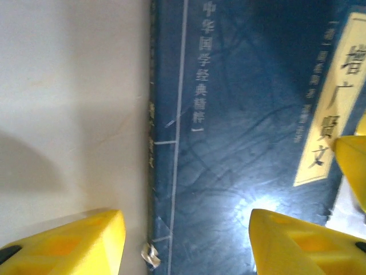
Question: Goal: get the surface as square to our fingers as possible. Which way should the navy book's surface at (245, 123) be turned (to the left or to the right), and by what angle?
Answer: Turn it 23° left.

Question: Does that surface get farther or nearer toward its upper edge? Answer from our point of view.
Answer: Nearer.

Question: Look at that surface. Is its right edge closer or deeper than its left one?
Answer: Deeper.

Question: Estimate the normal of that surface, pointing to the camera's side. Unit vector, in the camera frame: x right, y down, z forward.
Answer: x=0.38, y=0.36, z=-0.85

